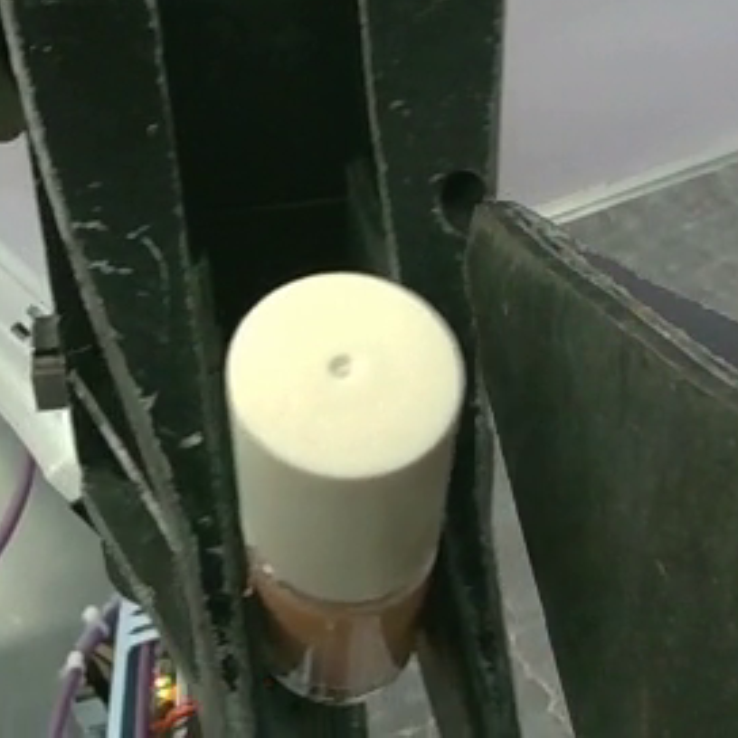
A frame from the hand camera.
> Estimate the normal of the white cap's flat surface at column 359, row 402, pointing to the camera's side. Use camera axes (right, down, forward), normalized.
x=0.02, y=-0.46, z=-0.89
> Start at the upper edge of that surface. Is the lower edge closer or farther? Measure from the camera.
Closer.
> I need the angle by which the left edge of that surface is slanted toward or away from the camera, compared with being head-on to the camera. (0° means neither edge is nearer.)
Toward by 1°.
